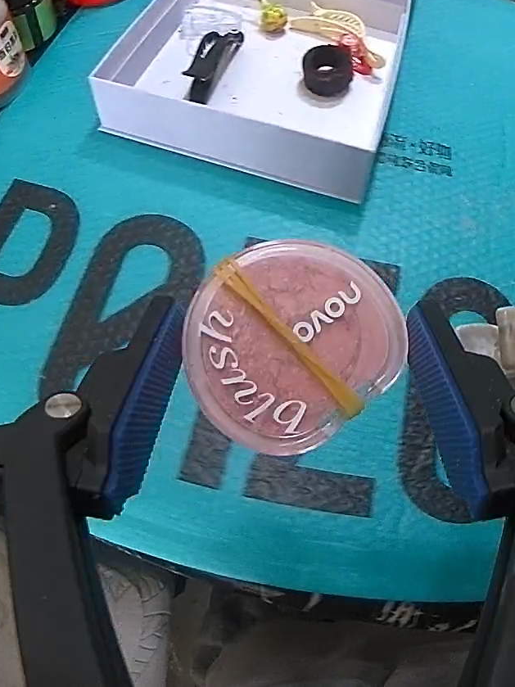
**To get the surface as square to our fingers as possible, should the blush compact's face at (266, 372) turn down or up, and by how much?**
turn it 43 deg down

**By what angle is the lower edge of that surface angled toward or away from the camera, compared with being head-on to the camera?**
6 deg toward

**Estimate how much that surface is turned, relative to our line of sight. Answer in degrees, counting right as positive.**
7

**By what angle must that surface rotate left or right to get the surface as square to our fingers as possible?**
turn it 12 deg left

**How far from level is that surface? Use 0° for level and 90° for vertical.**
11 deg

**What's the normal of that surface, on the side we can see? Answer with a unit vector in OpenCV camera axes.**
x=0.11, y=-0.15, z=-0.98

